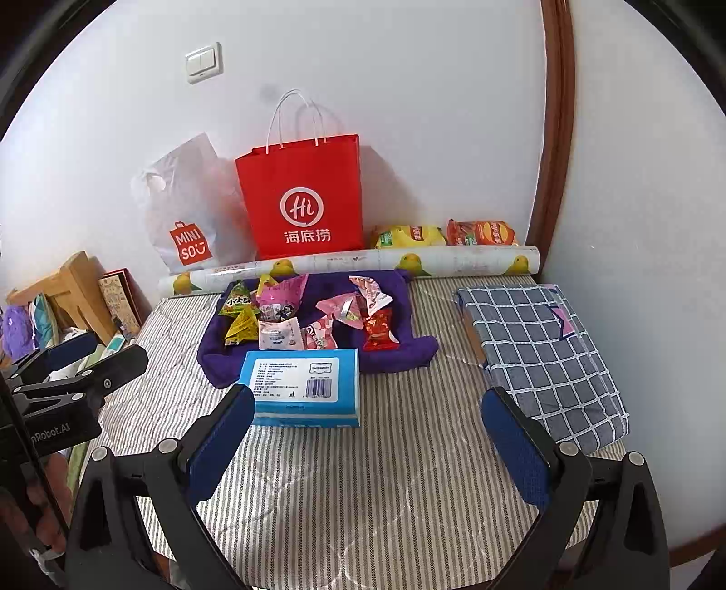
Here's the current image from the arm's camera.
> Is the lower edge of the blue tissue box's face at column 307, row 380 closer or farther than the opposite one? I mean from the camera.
closer
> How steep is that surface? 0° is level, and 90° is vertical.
3 deg
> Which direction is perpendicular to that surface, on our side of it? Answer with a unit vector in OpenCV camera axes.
(-0.05, -0.75, -0.66)
